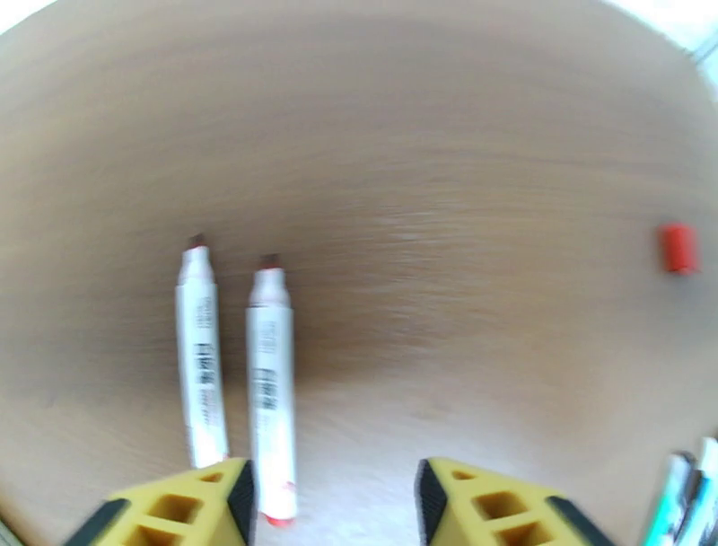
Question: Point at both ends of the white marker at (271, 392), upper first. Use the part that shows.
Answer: (268, 255) and (281, 525)

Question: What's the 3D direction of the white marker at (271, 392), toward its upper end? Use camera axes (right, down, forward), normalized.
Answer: (-0.05, -0.97, 0.23)

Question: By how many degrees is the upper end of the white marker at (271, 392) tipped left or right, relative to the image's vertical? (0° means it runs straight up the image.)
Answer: 3 degrees left

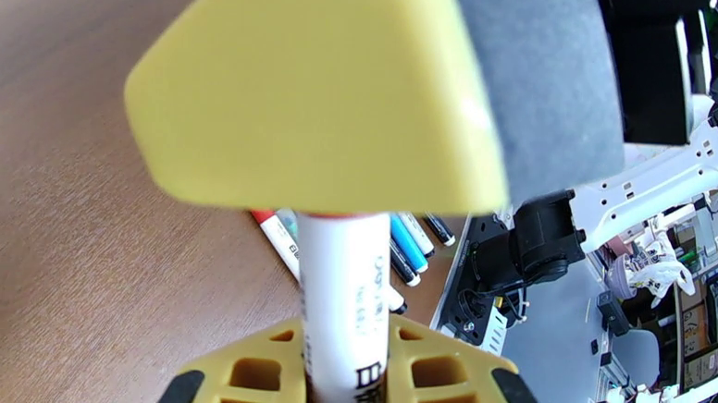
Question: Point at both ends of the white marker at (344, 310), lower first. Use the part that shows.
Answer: (341, 402) and (346, 213)

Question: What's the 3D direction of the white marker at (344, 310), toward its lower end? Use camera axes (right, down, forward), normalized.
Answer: (-0.04, 0.95, 0.31)

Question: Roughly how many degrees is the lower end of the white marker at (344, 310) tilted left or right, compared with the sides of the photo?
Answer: 2 degrees left

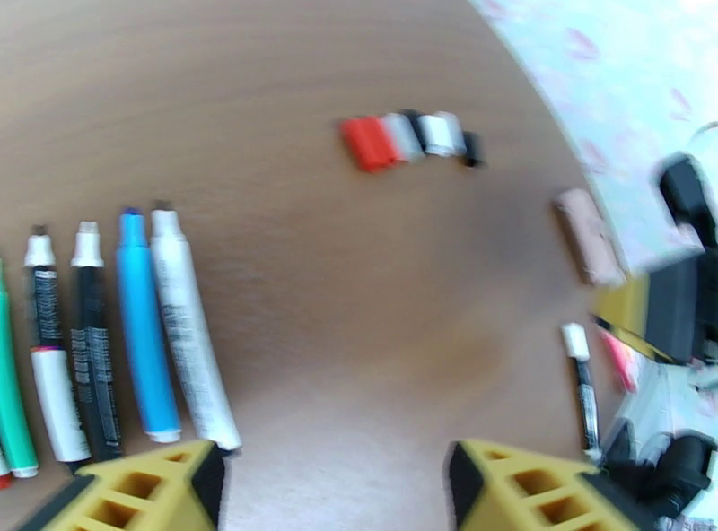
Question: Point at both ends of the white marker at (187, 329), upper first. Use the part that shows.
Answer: (162, 201) and (225, 452)

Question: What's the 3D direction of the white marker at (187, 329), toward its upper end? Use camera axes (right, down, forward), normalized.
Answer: (-0.31, -0.93, 0.18)

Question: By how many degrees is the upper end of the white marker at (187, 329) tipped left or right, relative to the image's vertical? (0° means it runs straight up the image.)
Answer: 14 degrees left

